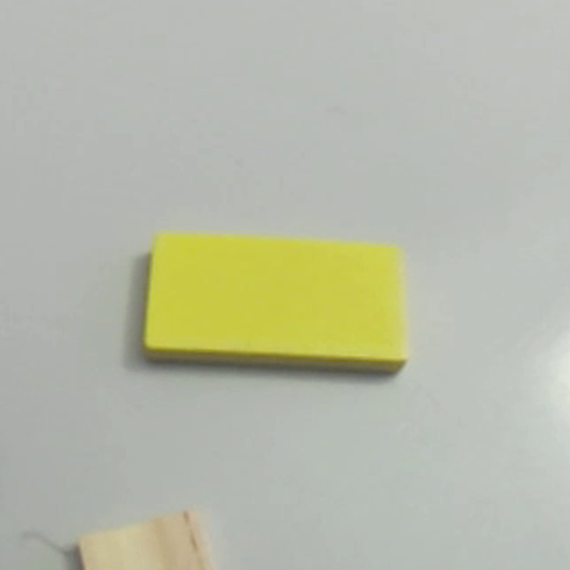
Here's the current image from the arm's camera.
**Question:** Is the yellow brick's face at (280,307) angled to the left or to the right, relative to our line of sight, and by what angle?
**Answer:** 5° right

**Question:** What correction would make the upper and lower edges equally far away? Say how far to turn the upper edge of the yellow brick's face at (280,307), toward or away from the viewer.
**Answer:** Turn it 24° toward the viewer

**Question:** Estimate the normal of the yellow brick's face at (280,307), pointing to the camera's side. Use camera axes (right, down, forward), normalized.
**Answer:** x=0.09, y=-0.42, z=-0.90

